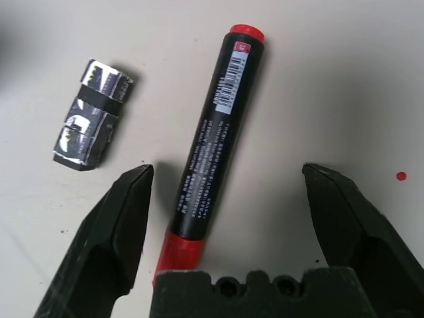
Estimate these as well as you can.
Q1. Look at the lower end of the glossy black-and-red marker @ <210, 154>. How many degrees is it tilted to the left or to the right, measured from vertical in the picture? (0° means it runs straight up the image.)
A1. Left by 16 deg.

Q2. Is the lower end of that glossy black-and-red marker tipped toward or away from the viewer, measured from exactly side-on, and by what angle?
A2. Away by 3 deg.

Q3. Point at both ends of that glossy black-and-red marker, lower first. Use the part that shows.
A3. <172, 281> and <247, 25>

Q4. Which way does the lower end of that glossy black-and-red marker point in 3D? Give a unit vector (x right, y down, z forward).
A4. (-0.28, 0.96, 0.05)

